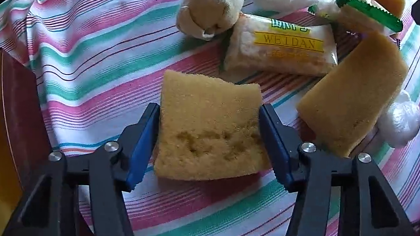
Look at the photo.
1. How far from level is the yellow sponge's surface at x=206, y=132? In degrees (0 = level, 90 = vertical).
10°
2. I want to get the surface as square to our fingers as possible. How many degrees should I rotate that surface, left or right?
turn it left by 7°
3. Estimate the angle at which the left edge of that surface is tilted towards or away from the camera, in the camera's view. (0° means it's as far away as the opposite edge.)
towards by 6°
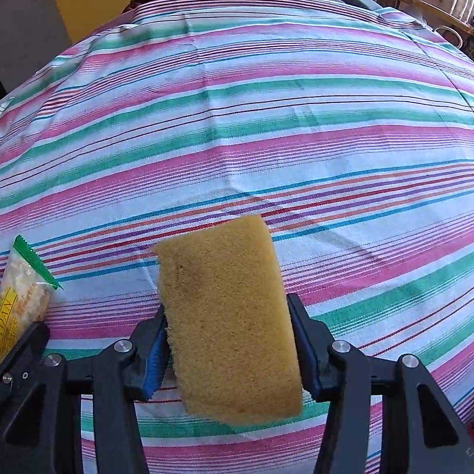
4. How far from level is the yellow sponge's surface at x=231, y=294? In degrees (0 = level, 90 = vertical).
8°
